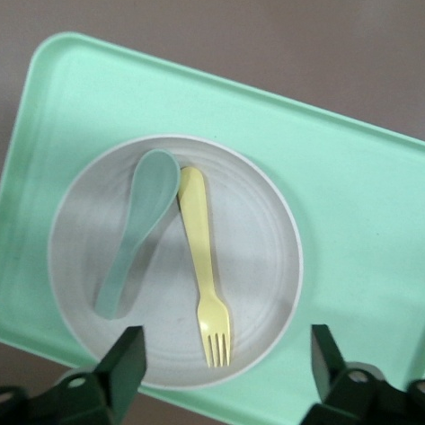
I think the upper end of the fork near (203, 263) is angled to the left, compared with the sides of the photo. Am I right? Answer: yes
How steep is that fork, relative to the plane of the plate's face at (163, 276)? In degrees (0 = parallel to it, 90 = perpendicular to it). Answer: 0 degrees
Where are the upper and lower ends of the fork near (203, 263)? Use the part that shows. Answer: (187, 167) and (220, 366)
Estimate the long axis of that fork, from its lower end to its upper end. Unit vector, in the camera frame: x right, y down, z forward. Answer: x=-0.15, y=-0.99, z=-0.06
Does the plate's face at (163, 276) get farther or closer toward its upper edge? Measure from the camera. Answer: closer
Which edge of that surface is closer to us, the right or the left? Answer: right
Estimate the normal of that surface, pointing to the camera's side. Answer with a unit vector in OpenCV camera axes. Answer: x=-0.13, y=0.08, z=-0.99
